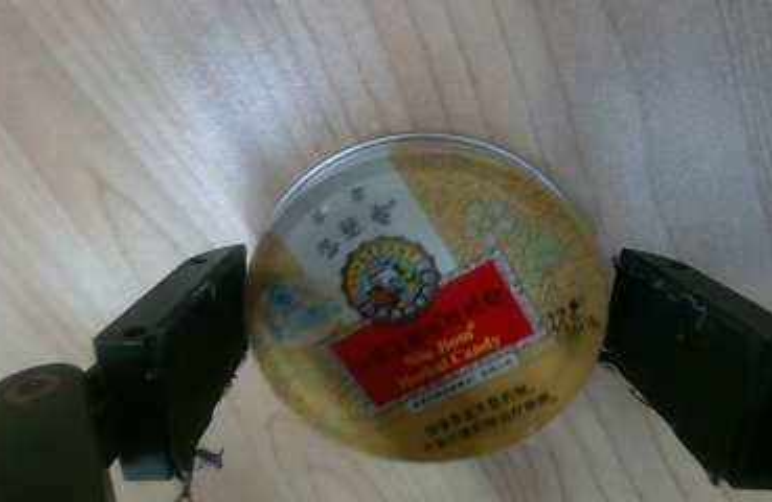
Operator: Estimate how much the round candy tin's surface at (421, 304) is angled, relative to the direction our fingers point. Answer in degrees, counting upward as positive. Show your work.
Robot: Normal (right, down, forward): [-0.05, 0.35, -0.94]
Fingers: [-0.01, -0.31, 0.95]
Result: -2
